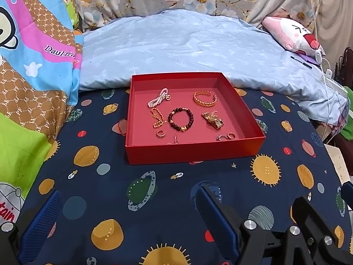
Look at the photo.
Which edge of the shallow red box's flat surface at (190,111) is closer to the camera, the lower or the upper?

Lower

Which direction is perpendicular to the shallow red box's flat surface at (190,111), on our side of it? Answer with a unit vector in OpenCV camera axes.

[0.06, -0.70, -0.71]

